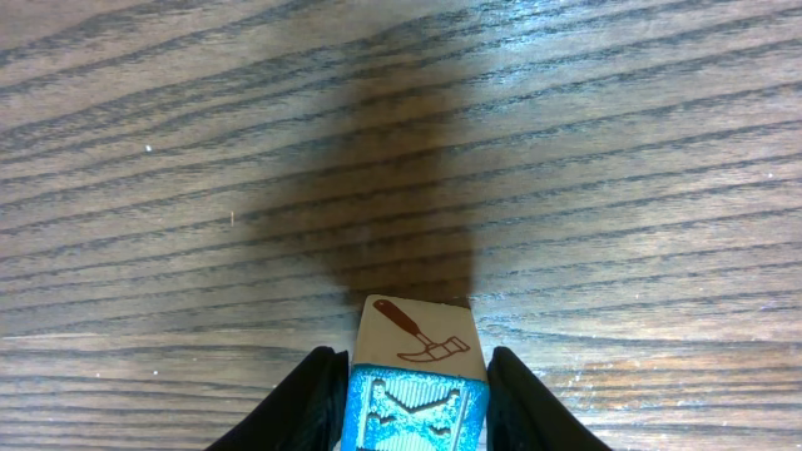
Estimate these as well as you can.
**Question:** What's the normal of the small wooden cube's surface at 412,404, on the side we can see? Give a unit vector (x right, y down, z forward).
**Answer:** (0.00, 0.14, -0.99)

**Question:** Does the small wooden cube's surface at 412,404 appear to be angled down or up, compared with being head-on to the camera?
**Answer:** down

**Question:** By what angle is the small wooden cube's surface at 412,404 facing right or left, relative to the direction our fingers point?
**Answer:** 0 degrees

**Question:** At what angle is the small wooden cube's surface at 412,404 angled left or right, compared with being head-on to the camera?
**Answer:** 2 degrees right

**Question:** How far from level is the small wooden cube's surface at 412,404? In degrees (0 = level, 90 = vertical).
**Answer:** 11 degrees

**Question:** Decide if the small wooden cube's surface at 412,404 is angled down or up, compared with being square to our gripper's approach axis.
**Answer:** up

